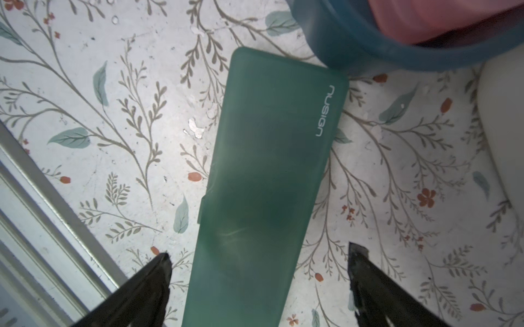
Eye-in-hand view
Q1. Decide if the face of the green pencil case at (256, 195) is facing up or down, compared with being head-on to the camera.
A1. down

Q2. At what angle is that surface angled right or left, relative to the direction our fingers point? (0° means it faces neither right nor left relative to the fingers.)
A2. 1° left

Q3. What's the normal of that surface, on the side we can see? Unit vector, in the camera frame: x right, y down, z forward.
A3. (-0.02, 0.20, -0.98)

